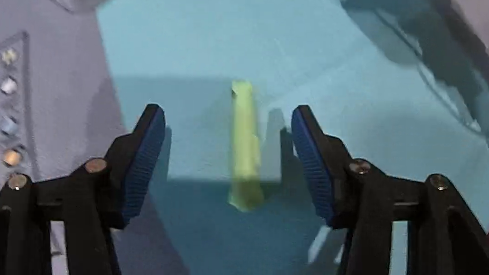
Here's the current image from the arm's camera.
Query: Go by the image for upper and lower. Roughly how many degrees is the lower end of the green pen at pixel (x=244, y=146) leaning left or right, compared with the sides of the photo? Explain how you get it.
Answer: Ends: lower (x=246, y=212); upper (x=243, y=80)
Result: Right by 1°.
